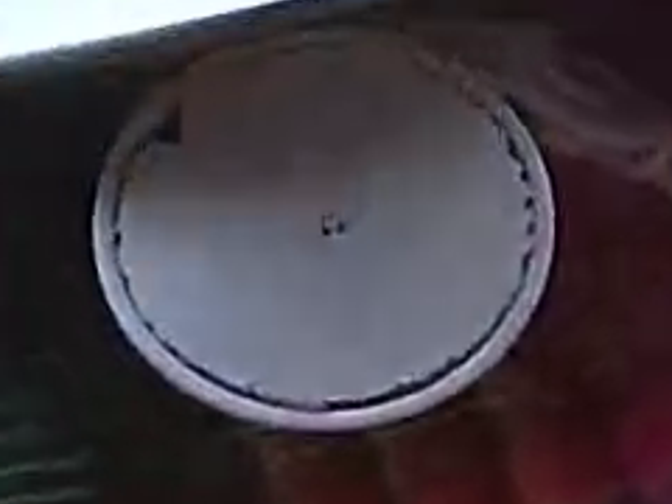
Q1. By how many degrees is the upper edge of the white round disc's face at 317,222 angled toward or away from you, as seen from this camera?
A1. 3 degrees toward.

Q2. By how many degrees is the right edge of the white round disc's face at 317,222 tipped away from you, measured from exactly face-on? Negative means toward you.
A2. 7

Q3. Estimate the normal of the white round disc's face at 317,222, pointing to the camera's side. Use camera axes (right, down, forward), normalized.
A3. (0.14, 0.07, -0.99)

